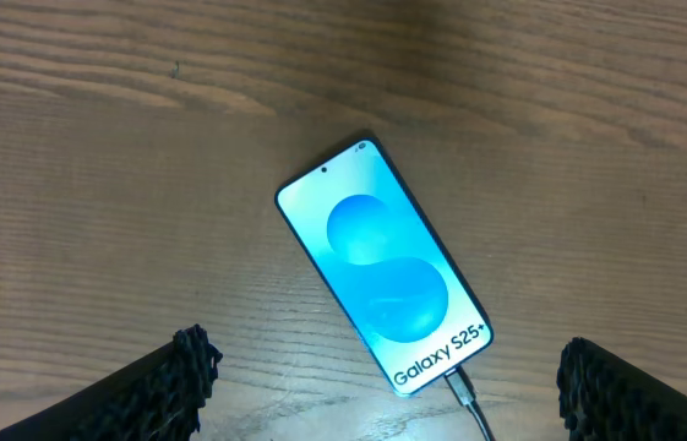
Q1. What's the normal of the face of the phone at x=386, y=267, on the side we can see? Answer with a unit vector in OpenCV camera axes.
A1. (-0.06, 0.01, -1.00)

